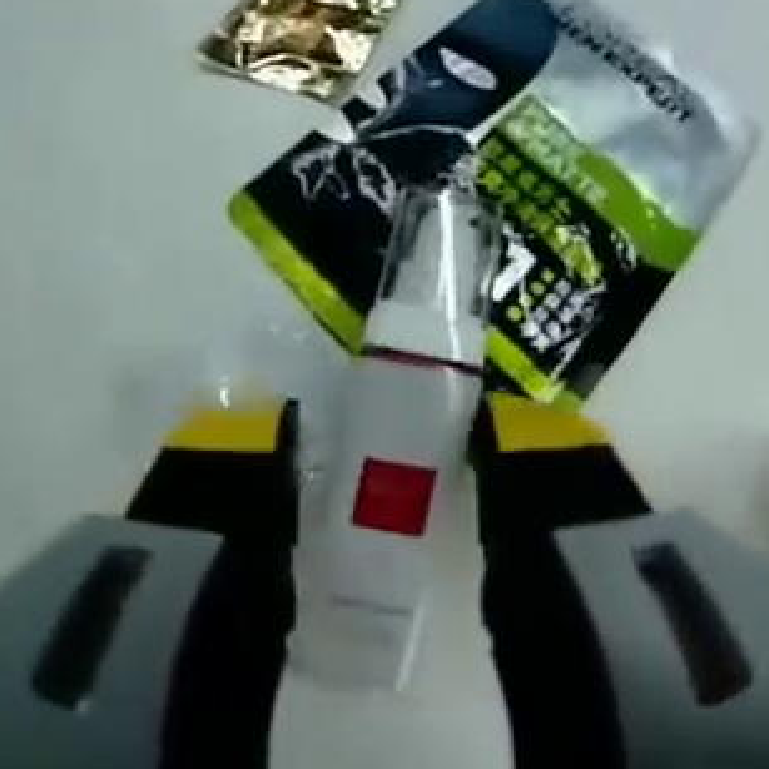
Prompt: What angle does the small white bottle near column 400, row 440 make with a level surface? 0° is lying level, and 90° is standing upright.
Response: 1 degree

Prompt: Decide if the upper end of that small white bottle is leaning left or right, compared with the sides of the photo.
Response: right

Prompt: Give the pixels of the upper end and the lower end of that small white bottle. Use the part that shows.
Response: column 455, row 187 and column 333, row 683

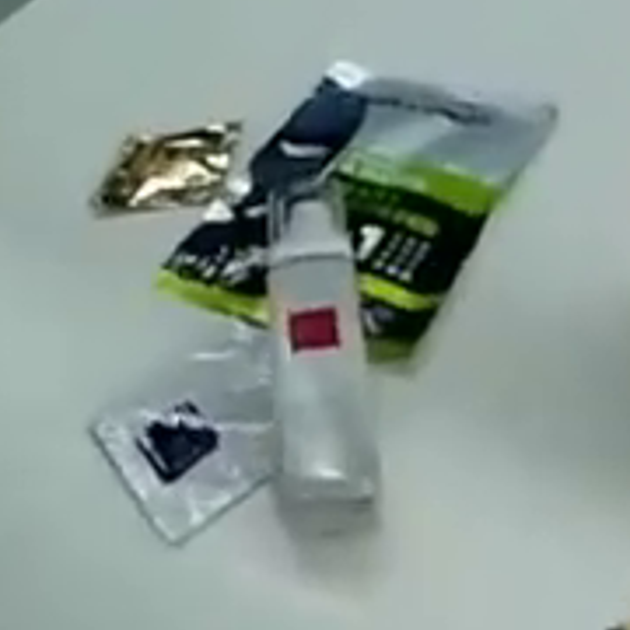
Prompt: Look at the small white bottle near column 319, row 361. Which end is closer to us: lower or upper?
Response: lower

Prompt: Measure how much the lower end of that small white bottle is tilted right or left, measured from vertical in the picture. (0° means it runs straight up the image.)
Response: 6 degrees right

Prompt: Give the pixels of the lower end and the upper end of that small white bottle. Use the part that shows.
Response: column 336, row 529 and column 301, row 192

